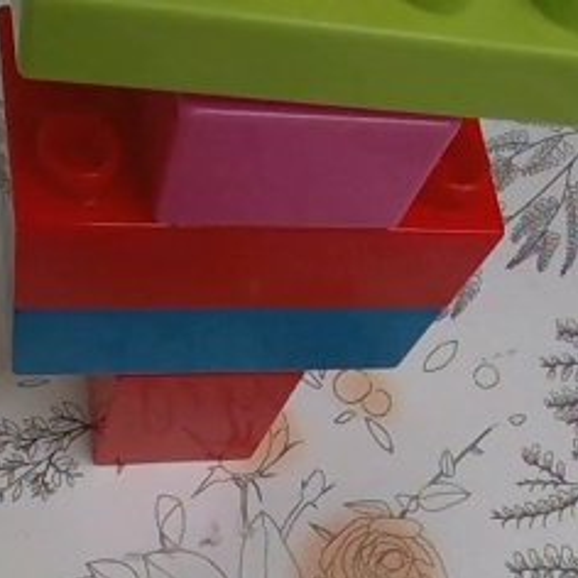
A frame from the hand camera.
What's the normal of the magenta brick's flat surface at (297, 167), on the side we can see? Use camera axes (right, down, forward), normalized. (0.19, 0.82, -0.55)
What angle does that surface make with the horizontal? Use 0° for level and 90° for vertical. 86 degrees
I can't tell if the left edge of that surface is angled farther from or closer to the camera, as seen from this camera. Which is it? closer to the camera
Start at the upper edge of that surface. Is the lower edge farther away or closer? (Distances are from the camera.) farther away
